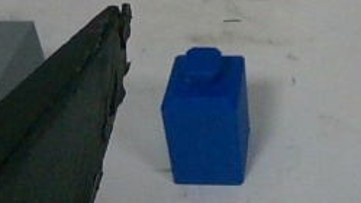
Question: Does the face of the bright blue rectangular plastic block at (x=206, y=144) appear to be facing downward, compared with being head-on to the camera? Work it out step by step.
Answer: Normal (right, down, forward): x=-0.15, y=0.75, z=-0.64
Result: yes

